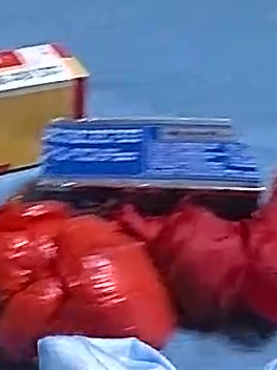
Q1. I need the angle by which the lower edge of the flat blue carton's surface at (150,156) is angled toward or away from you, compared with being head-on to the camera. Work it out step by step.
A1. Normal (right, down, forward): [0.01, -0.81, -0.59]
Result: 56 deg toward.

